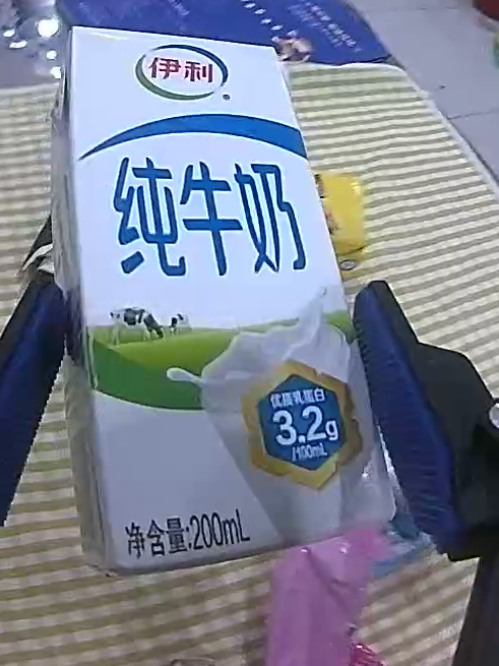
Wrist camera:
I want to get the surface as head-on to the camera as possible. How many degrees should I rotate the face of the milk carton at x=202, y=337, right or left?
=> turn it 19 deg left
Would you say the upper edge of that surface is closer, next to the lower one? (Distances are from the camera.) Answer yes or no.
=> no
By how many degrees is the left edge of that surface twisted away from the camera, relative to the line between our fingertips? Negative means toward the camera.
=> -18
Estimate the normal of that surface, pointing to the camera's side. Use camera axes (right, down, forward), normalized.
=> x=0.38, y=-0.25, z=-0.89
